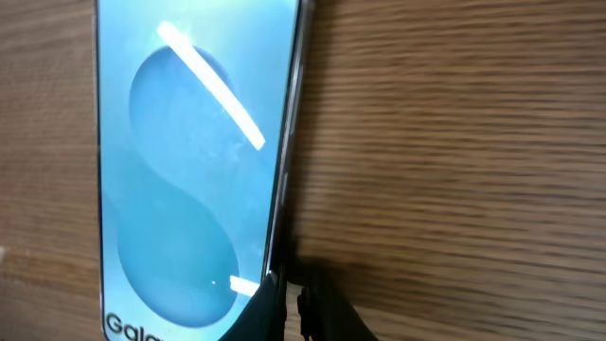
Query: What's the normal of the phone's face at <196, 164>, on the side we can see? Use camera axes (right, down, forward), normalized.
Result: (-0.28, 0.17, -0.94)
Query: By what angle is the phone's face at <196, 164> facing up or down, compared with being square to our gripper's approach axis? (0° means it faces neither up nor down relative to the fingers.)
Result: Up by 14 degrees
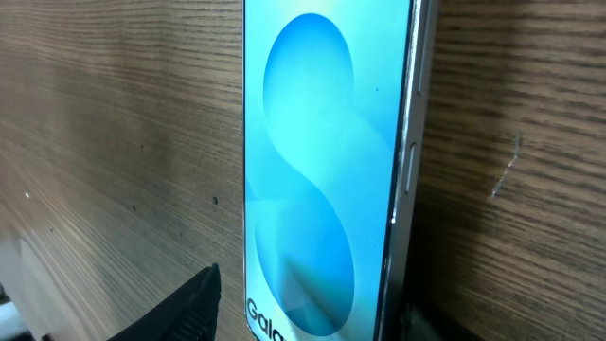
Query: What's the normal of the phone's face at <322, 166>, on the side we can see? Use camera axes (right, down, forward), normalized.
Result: (-0.68, 0.15, -0.72)
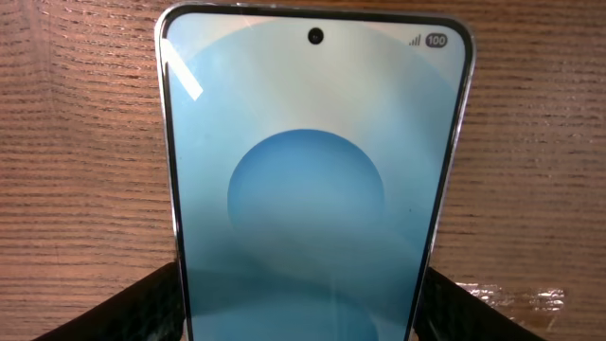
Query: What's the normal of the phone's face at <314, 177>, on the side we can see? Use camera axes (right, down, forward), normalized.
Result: (0.00, 0.33, -0.94)
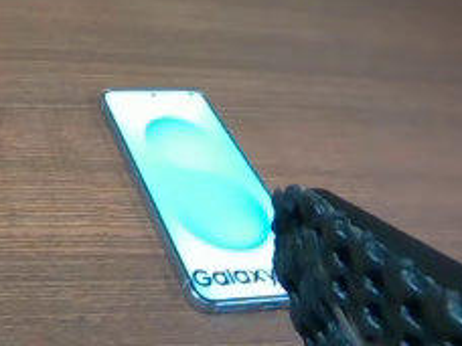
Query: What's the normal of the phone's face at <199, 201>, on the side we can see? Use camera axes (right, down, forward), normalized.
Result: (0.34, -0.71, -0.62)
